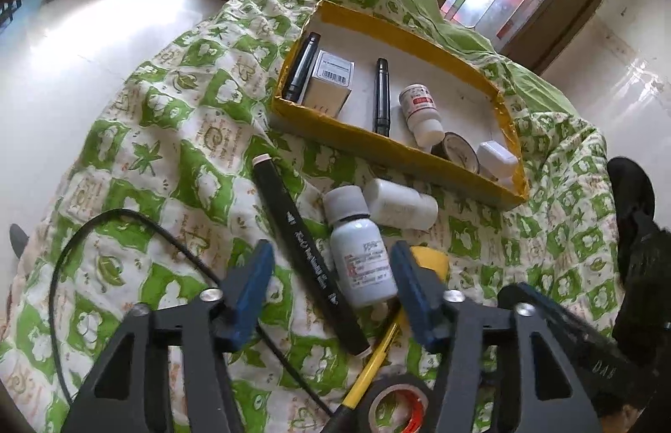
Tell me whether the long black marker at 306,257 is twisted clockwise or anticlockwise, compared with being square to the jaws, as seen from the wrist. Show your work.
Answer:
Ends: upper 258,155; lower 361,353
Axis, lower to upper (right, down, forward): (-0.46, -0.89, 0.05)
Fingers: (-0.03, -0.41, 0.91)
Result: Anticlockwise.
